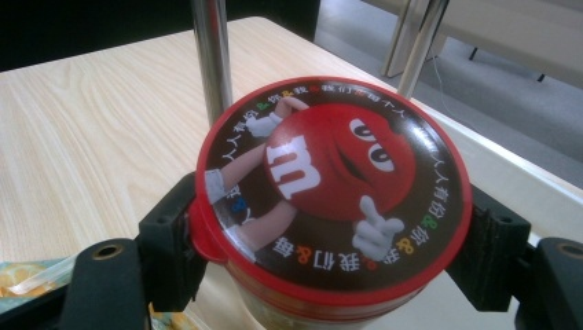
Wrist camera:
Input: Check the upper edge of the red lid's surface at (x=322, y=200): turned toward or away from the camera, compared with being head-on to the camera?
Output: Away from the camera.
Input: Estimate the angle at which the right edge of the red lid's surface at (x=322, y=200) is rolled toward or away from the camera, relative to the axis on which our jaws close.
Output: Away from the camera by 3 deg.
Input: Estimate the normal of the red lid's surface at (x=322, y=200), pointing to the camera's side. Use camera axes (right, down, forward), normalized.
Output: x=0.06, y=-0.54, z=-0.84
